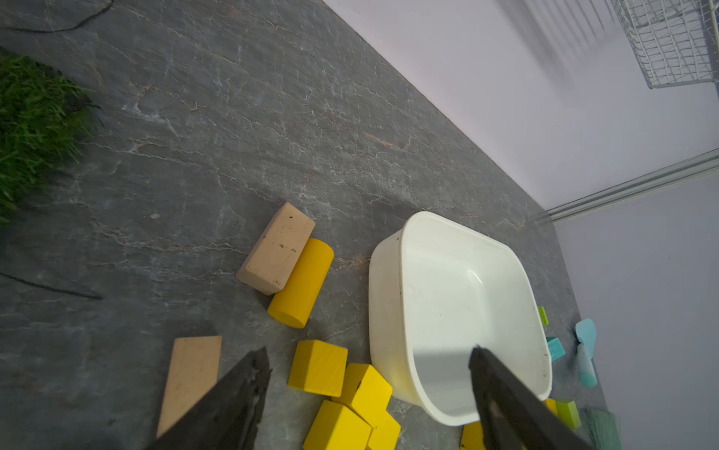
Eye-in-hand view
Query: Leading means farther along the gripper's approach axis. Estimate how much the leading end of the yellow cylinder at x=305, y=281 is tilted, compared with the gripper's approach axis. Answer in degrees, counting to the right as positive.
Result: 22
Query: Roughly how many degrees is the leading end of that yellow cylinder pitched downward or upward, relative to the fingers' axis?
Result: Up by 24°.
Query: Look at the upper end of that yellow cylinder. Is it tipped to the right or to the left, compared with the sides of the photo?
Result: Right.
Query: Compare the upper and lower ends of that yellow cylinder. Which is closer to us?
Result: Lower.
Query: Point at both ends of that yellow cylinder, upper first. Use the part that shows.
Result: x=325, y=243 and x=283, y=324
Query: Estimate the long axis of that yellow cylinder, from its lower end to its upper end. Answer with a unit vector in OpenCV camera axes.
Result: (0.34, -0.74, 0.58)
